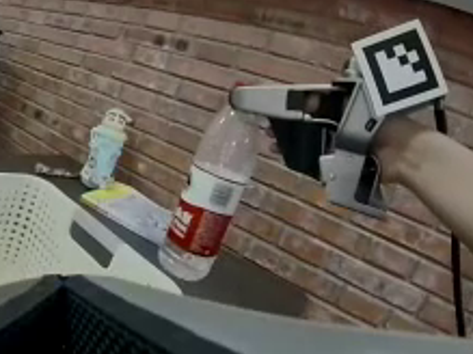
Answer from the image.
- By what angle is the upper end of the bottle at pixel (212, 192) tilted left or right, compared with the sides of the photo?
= right by 21°
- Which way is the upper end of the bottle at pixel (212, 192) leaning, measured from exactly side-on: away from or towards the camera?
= towards the camera
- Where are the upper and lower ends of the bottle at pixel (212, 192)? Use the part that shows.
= (241, 106) and (177, 277)
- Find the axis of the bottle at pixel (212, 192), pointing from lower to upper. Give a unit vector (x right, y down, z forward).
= [0.34, -0.93, -0.14]
